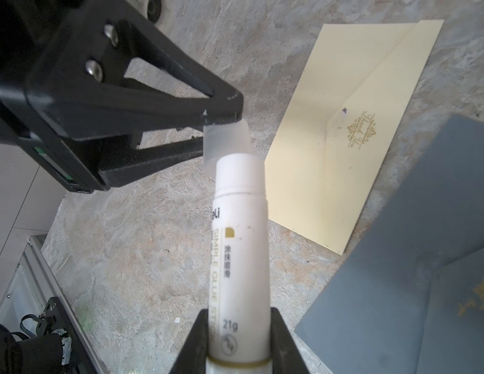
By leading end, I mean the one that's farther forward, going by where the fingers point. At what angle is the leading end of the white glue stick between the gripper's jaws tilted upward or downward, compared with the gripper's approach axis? 47 degrees upward.
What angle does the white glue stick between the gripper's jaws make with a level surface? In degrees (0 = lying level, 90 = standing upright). 1 degree.
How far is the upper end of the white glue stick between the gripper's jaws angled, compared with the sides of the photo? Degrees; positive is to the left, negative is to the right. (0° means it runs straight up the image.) 0
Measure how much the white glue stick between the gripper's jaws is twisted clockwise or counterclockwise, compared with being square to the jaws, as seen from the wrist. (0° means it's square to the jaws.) 1 degree clockwise.
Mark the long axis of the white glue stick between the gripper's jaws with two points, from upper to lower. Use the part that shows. (239, 153) and (240, 373)
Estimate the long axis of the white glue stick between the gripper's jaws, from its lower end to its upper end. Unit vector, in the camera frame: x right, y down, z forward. x=-0.01, y=-0.94, z=0.34
